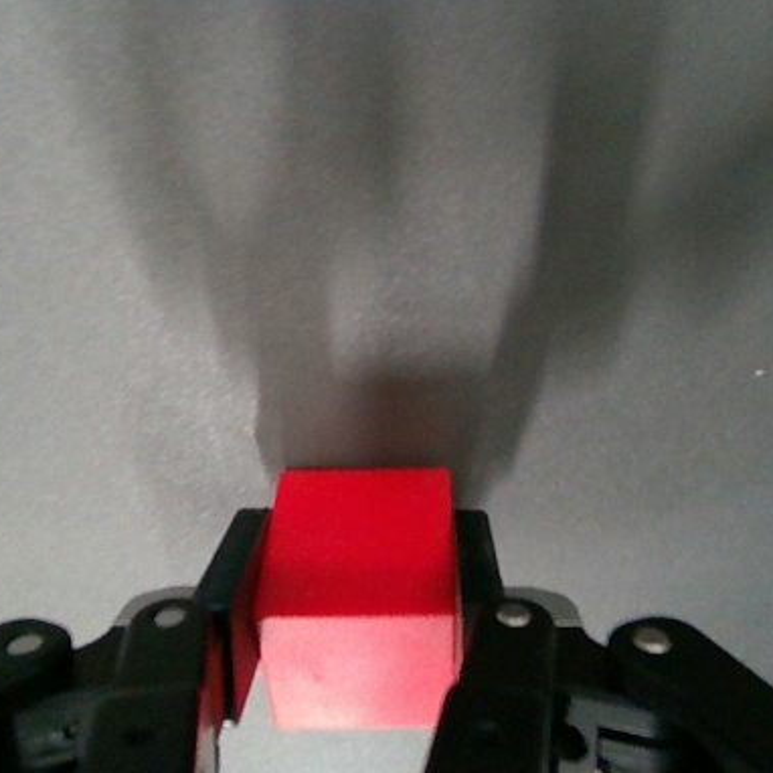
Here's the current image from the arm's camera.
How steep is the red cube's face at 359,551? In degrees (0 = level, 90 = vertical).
90°
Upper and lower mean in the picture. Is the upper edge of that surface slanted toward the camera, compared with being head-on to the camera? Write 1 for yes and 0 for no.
0
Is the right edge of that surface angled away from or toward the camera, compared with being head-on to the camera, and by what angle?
toward the camera by 5°
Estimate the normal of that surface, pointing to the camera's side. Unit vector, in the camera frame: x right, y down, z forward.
(-0.04, -0.78, -0.62)
